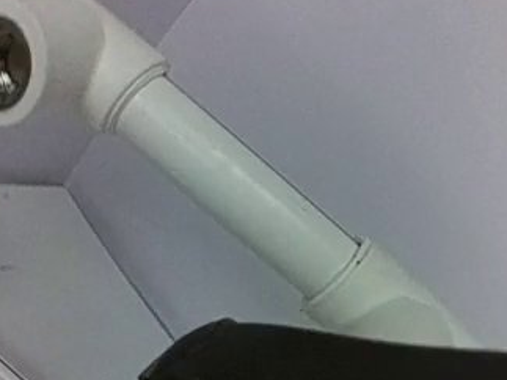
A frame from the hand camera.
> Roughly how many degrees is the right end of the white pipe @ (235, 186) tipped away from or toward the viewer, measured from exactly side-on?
toward by 2°
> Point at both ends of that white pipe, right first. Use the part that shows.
(338, 274) and (131, 98)
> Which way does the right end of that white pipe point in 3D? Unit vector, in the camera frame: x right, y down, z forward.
[0.76, 0.65, -0.01]
